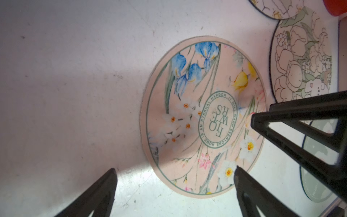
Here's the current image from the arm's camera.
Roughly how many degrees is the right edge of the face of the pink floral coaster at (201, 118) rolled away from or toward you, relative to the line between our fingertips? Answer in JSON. {"direction": "away", "degrees": 20}
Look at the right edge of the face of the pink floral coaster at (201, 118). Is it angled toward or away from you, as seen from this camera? Away
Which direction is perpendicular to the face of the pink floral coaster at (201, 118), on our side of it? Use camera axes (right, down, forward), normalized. (0.34, 0.05, -0.94)
